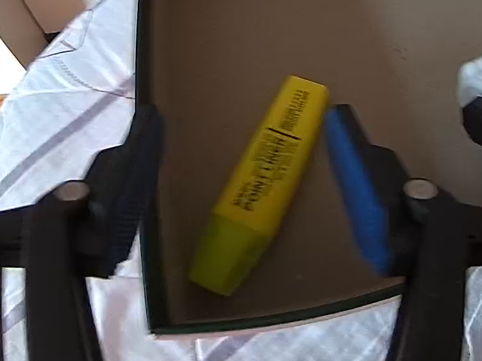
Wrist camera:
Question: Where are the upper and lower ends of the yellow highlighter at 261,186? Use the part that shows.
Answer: 311,80 and 206,288

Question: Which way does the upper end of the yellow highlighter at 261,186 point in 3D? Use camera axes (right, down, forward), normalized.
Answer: (0.44, -0.86, 0.27)

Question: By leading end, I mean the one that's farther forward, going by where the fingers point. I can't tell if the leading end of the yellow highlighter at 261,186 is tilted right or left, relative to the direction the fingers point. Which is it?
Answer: right

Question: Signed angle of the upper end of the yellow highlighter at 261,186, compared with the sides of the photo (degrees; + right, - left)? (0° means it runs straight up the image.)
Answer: 27

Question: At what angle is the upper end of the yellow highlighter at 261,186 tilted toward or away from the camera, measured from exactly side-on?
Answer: 18° away from the camera

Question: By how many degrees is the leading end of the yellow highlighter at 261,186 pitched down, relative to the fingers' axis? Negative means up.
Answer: -33

